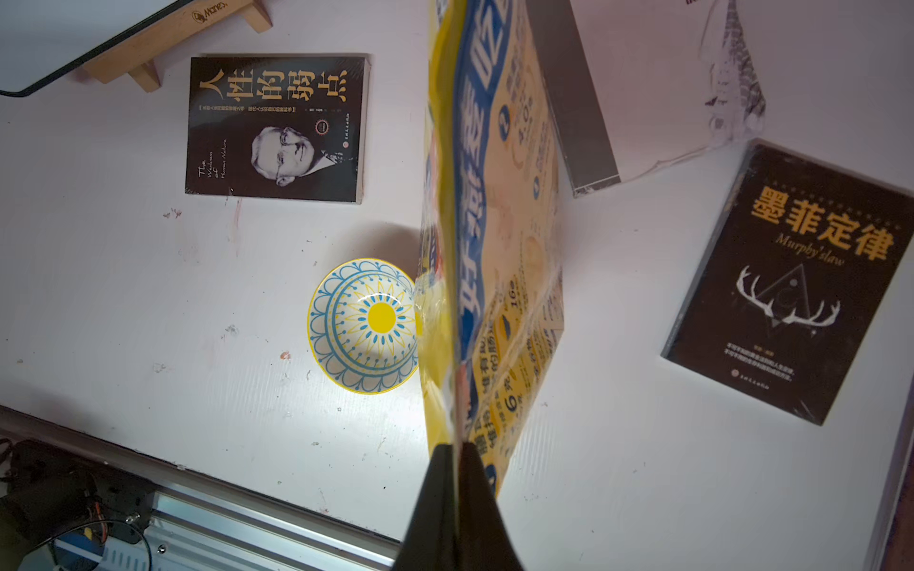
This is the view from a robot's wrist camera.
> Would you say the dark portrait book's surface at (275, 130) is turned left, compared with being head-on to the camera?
Yep
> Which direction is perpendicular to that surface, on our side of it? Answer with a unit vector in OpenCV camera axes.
x=-0.11, y=0.04, z=-0.99
